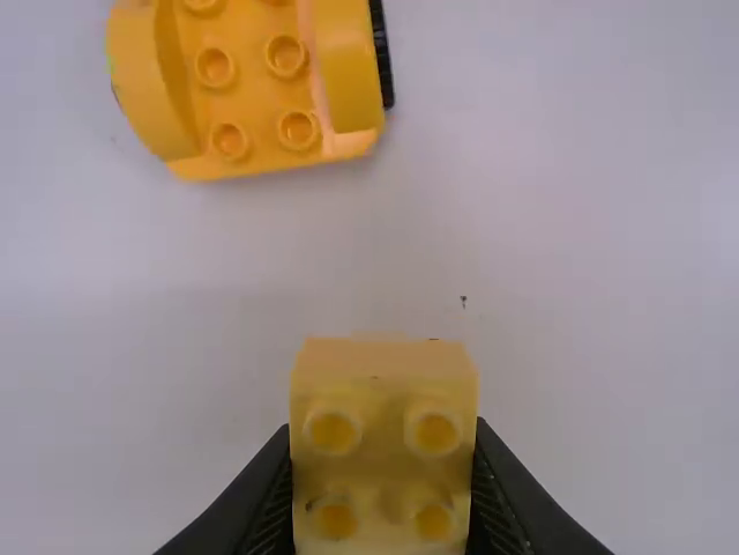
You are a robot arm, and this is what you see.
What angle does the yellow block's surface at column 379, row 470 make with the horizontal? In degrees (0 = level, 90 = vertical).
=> 8°
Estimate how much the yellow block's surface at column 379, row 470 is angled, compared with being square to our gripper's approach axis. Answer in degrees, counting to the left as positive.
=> 0
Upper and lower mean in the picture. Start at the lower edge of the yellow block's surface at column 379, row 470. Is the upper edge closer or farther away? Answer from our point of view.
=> Closer
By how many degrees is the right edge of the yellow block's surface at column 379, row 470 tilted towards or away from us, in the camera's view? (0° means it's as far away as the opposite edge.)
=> 0°
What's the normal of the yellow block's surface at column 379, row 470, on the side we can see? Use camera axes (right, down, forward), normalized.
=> [-0.03, 0.07, -1.00]
